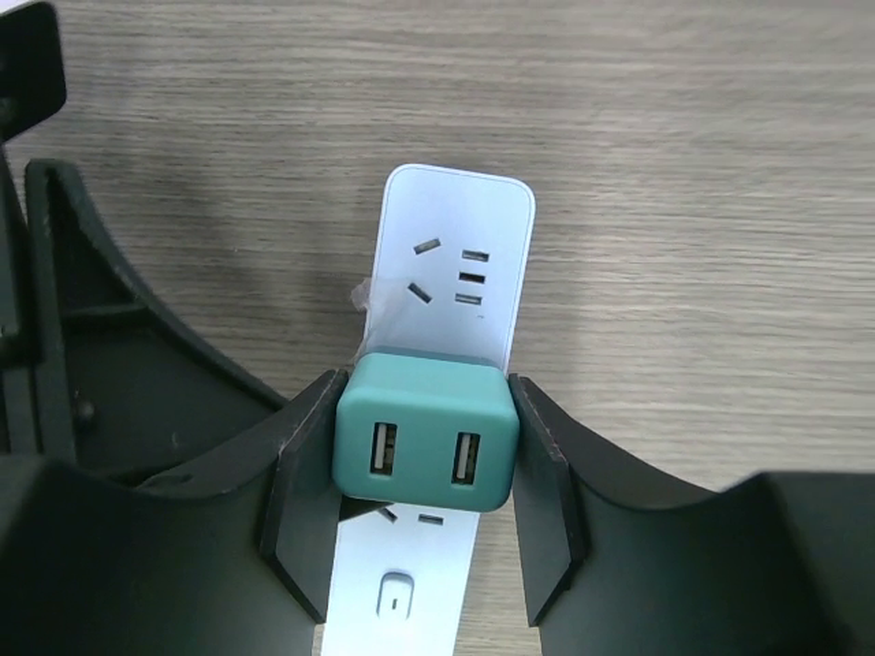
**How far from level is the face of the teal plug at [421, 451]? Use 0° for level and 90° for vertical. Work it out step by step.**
Normal (right, down, forward): x=-0.02, y=0.15, z=-0.99
Up: x=-0.04, y=0.08, z=-1.00
Result: 4 degrees

